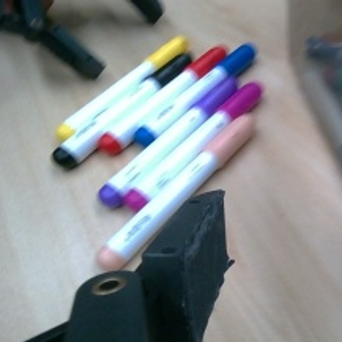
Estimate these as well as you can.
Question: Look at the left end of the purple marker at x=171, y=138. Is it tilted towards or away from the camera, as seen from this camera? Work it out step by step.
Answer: Ends: left x=102, y=201; right x=236, y=80
Axis, right to left (right, down, forward): (-0.65, 0.66, -0.38)
Result: towards the camera

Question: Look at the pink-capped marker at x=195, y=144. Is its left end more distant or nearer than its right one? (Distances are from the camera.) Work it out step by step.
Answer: Ends: left x=128, y=206; right x=259, y=84
Axis, right to left (right, down, forward): (-0.66, 0.66, -0.37)
Result: nearer

